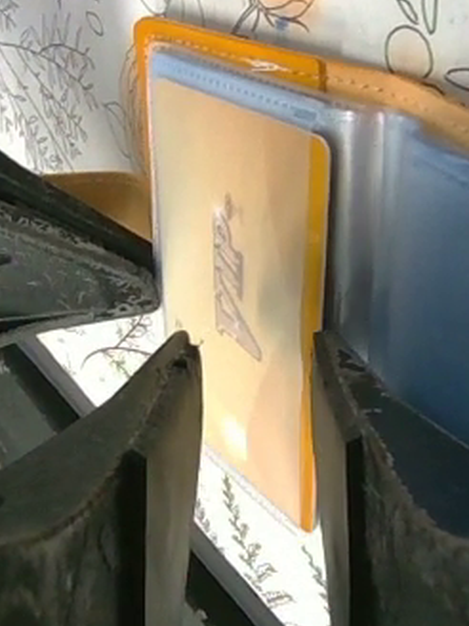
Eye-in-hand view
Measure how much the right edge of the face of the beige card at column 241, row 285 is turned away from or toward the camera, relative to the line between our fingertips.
Toward the camera by 50°
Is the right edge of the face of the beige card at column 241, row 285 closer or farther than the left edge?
Closer
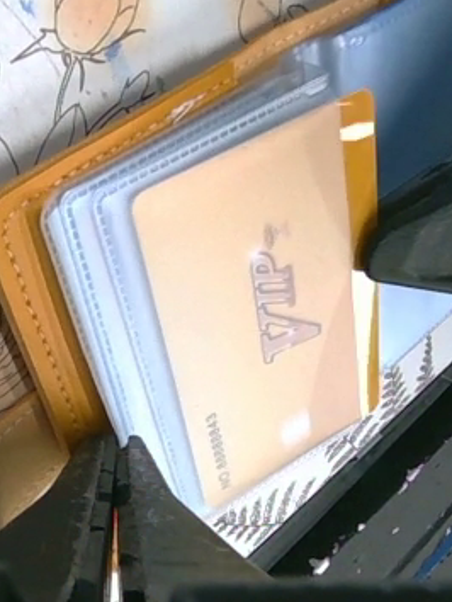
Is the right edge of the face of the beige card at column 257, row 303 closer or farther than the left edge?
Farther
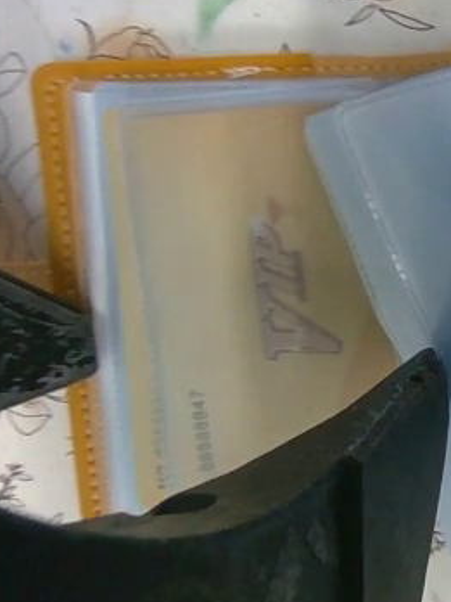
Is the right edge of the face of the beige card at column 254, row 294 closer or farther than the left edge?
Closer
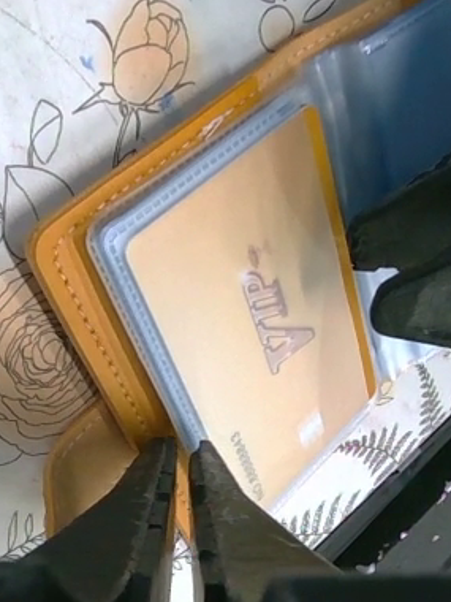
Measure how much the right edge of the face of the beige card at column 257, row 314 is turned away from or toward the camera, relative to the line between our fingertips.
Away from the camera by 41°
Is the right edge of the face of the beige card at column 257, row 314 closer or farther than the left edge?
Farther
